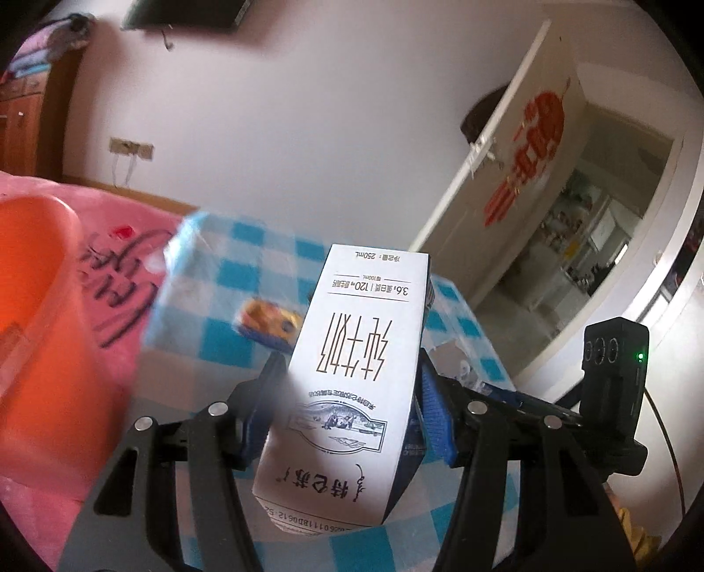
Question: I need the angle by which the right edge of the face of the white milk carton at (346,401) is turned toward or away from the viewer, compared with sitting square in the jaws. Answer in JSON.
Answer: {"direction": "toward", "degrees": 8}

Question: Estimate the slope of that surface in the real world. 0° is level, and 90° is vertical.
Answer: 38 deg

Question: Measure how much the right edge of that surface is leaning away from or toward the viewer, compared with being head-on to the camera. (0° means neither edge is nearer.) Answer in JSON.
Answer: {"direction": "toward", "degrees": 7}

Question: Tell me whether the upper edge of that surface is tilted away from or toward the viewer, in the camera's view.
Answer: away

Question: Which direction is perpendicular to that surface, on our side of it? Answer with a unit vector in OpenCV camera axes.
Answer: (-0.11, -0.56, -0.82)

